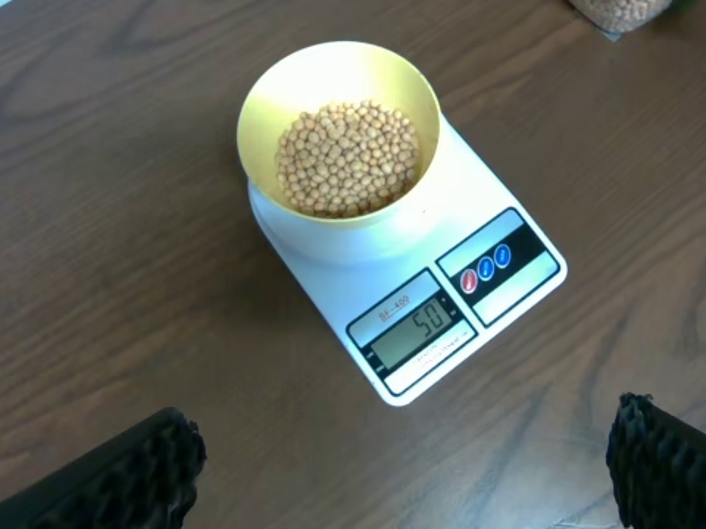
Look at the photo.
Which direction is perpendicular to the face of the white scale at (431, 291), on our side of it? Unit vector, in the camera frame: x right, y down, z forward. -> (-0.04, -0.21, -0.98)
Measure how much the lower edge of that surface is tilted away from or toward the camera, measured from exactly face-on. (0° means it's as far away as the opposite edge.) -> toward by 9°
